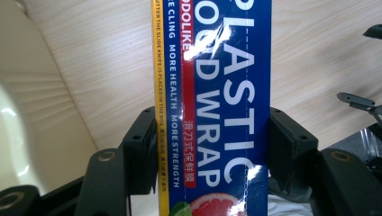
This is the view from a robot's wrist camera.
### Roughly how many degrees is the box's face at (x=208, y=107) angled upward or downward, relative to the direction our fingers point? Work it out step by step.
Normal (right, down, forward): [0.07, 0.08, -0.99]
Fingers: [0.00, -0.32, 0.95]
Result: Up by 14°

